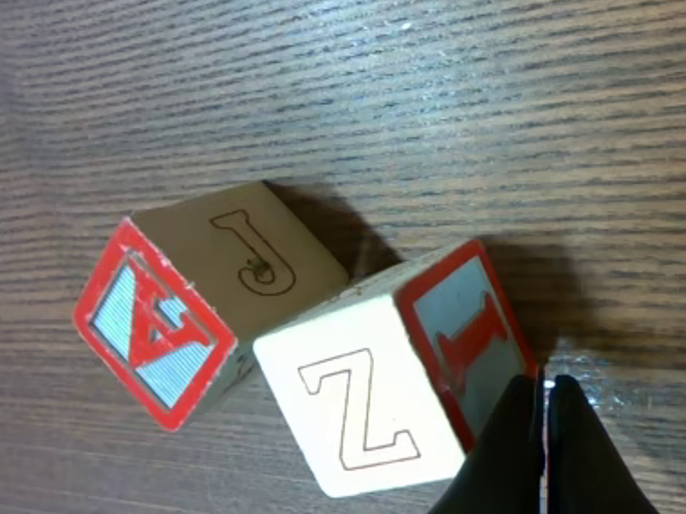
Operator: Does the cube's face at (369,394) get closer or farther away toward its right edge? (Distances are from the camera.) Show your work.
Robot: Normal (right, down, forward): [-0.55, 0.30, -0.78]
Result: closer
